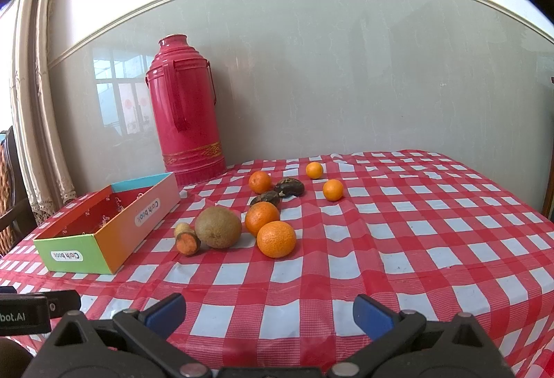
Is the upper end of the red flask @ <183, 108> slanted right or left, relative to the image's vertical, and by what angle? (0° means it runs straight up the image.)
12 degrees left
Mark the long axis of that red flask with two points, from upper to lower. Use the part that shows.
<169, 35> and <200, 181>
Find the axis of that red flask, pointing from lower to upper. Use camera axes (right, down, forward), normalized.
x=-0.14, y=-0.92, z=-0.36
